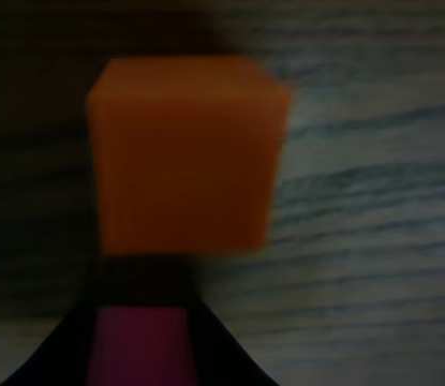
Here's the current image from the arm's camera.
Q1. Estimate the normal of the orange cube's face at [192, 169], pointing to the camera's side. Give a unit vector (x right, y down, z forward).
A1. (0.14, 0.49, -0.86)

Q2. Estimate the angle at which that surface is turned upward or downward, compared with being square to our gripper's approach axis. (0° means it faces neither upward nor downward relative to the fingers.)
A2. Down by 3 degrees.

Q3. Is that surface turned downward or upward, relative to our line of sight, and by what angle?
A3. Down by 26 degrees.

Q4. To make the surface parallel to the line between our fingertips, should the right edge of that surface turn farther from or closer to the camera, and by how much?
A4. 0 degrees.

